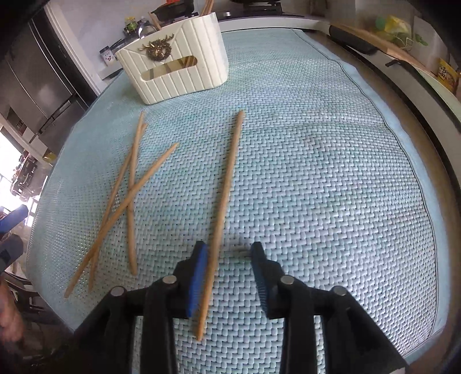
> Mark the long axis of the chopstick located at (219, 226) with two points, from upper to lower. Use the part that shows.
(241, 110) and (199, 340)
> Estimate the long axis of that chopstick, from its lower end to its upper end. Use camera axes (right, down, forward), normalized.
x=0.15, y=-0.87, z=0.47
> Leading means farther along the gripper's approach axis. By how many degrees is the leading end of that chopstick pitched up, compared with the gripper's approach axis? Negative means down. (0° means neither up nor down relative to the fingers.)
51
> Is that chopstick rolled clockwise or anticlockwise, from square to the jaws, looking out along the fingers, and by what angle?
12 degrees clockwise.
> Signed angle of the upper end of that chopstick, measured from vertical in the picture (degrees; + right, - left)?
10
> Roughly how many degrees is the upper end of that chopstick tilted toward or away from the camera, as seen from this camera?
24 degrees away from the camera.
